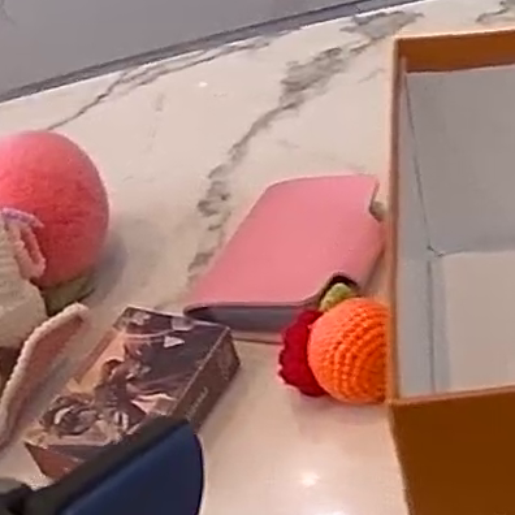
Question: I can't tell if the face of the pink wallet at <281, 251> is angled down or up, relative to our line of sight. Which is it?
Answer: Up

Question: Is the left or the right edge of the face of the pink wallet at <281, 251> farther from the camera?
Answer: Left

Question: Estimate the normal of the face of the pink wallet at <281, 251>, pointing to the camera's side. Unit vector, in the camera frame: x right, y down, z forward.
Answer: x=-0.33, y=-0.79, z=-0.51

